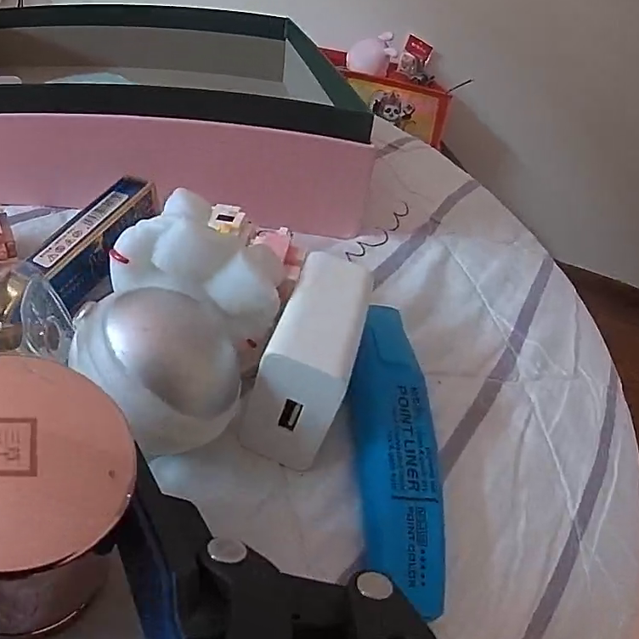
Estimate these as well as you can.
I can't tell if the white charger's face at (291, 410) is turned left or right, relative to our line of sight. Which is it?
Left.
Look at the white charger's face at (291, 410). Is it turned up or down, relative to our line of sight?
Down.
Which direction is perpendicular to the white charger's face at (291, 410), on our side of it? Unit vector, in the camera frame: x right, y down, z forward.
[-0.15, 0.52, -0.84]
